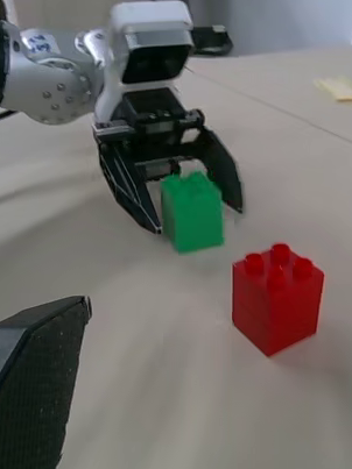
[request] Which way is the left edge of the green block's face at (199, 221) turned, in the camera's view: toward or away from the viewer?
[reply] toward the viewer
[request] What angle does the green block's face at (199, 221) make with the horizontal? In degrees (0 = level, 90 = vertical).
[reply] 89°
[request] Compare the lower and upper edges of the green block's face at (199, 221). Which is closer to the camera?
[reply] the upper edge
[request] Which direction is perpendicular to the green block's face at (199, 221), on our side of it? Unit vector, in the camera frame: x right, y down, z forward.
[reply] [0.31, 0.46, -0.83]
